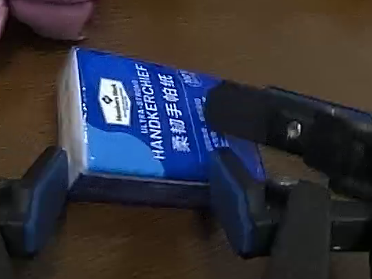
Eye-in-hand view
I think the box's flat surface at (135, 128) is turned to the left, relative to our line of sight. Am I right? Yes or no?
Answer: no
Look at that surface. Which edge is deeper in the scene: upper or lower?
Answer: upper
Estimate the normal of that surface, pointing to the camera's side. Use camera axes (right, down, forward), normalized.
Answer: [0.47, -0.51, -0.72]
